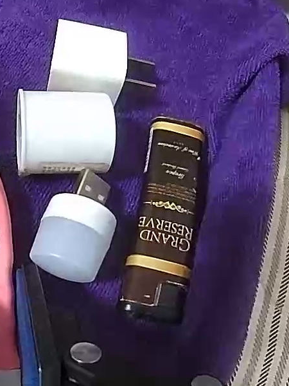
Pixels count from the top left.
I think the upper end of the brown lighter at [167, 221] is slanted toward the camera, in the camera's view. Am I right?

no

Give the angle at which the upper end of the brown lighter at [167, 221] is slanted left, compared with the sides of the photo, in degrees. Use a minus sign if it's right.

-9

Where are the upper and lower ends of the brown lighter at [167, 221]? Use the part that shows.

[179, 119] and [147, 323]

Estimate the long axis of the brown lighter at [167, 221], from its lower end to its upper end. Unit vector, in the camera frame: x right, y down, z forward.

(0.16, -0.87, 0.47)

